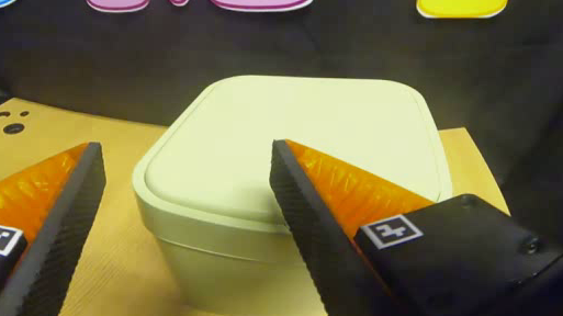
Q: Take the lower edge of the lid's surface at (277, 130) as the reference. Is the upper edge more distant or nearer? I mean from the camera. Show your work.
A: Normal (right, down, forward): [0.04, -0.76, -0.65]
Result: more distant
